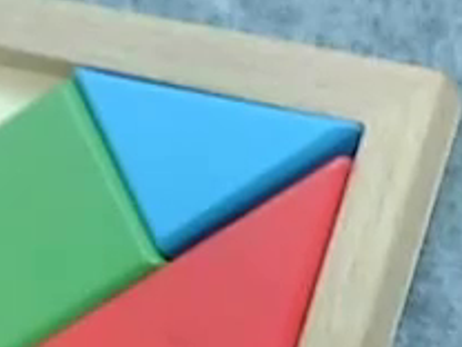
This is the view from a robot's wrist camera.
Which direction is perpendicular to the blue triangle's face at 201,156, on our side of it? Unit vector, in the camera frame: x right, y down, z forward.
[-0.47, -0.39, -0.79]
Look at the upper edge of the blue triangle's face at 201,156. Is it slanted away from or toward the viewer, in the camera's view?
Away
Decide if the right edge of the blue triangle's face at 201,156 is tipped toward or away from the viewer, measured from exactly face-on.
Toward
